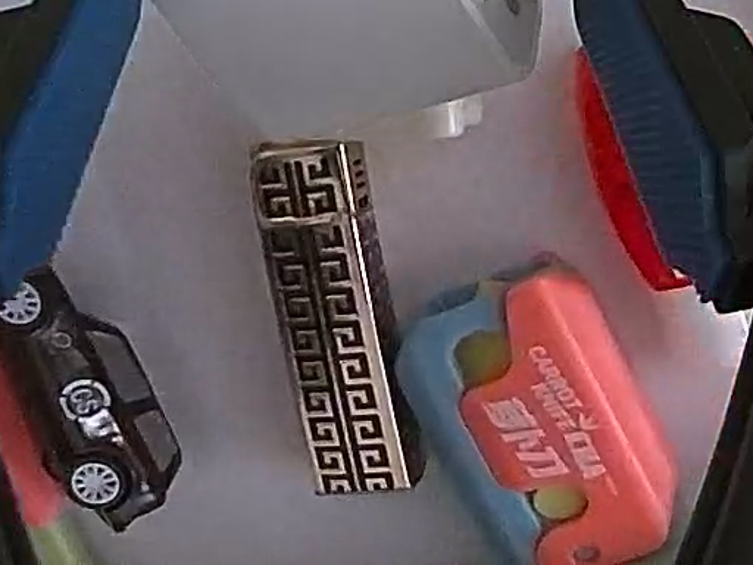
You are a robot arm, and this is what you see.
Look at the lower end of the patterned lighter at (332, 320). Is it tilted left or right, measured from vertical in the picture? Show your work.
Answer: Ends: lower (368, 495); upper (299, 140)
Result: right
